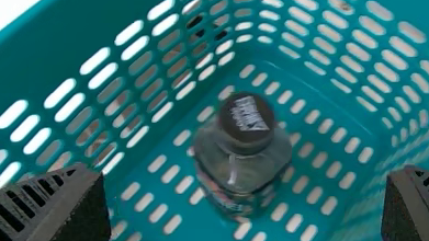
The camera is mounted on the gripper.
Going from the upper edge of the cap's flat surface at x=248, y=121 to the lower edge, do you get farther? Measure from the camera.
no
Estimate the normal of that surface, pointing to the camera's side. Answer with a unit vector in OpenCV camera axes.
x=0.01, y=-0.45, z=-0.89
